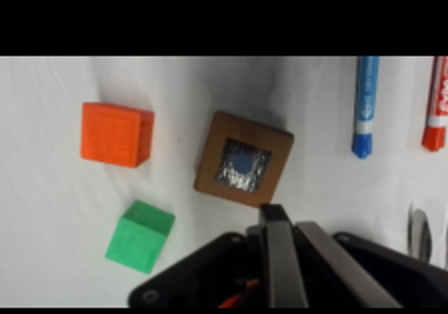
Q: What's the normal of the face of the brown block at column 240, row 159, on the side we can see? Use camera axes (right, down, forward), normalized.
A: [0.00, 0.17, -0.99]
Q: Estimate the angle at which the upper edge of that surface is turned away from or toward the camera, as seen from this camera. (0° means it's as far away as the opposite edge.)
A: Toward the camera by 10 degrees.
